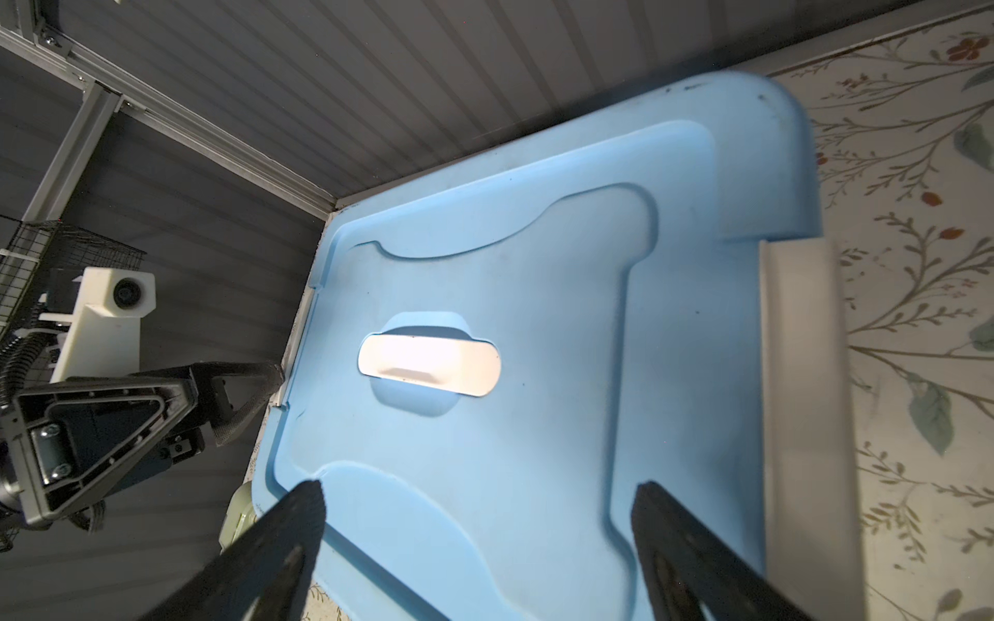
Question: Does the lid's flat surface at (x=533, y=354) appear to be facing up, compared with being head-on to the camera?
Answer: yes

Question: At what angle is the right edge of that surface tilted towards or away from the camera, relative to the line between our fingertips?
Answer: 38 degrees towards

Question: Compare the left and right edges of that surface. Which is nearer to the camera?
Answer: right

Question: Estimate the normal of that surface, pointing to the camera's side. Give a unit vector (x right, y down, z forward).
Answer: [-0.56, -0.29, -0.77]

